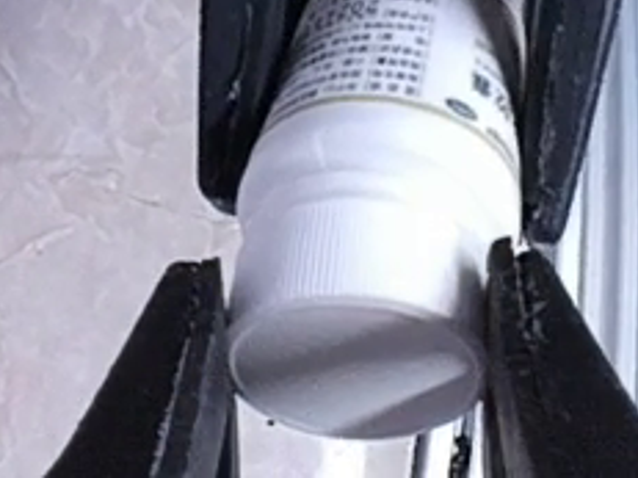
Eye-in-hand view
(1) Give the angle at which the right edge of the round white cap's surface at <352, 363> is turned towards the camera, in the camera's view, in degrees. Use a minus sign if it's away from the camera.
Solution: 4
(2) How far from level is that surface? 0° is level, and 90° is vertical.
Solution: 65 degrees
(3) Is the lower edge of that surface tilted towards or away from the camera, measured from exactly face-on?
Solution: Away from the camera
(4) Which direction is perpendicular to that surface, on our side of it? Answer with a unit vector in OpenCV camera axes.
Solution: x=-0.07, y=0.70, z=-0.71
